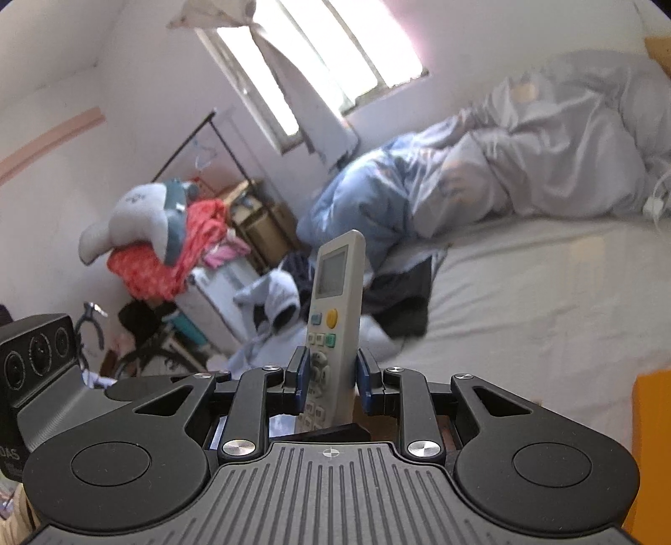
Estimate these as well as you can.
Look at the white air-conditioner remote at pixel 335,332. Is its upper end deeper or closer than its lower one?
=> deeper
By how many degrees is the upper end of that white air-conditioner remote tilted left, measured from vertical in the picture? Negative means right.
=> -5
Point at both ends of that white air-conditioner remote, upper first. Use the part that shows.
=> 343,229 and 327,435
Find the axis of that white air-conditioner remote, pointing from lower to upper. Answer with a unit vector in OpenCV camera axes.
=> [0.08, -0.94, 0.34]
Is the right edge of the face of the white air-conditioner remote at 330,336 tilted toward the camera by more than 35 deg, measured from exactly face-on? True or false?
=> true
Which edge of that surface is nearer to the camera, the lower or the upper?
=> lower
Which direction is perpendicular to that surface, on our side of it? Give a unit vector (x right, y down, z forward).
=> [-0.75, -0.29, -0.59]
